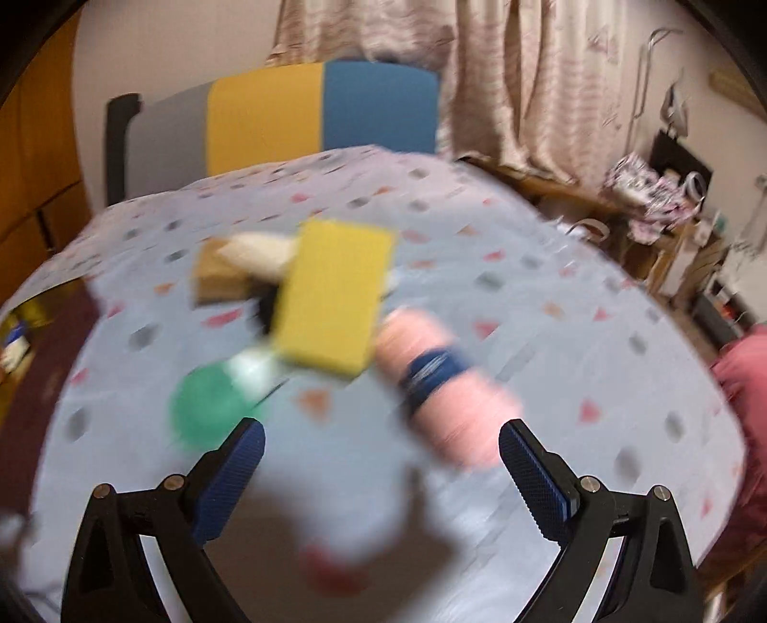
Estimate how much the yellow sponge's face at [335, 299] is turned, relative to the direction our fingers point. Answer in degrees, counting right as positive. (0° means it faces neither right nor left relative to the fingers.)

-6

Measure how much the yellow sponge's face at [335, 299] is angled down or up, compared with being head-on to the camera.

up by 4 deg

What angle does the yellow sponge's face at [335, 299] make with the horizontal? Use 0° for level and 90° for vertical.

49 deg

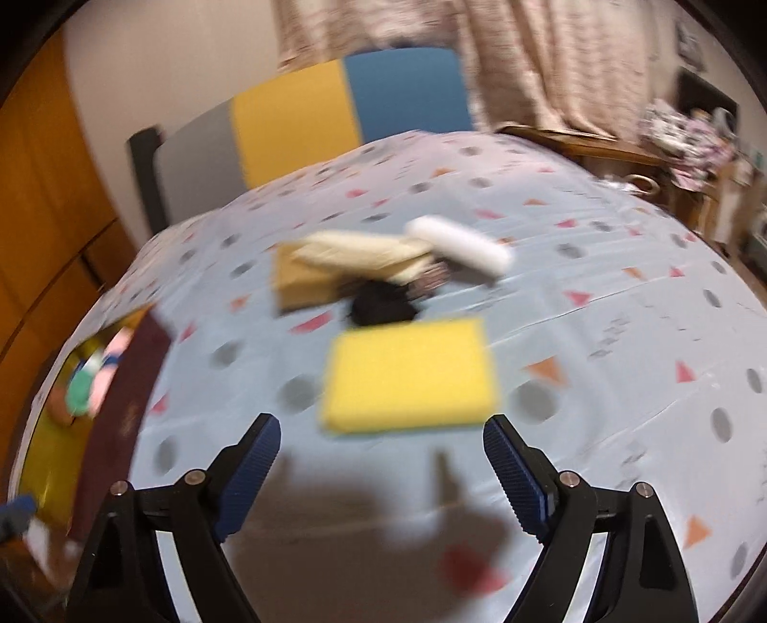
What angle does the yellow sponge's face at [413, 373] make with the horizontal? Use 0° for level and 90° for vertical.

4 deg

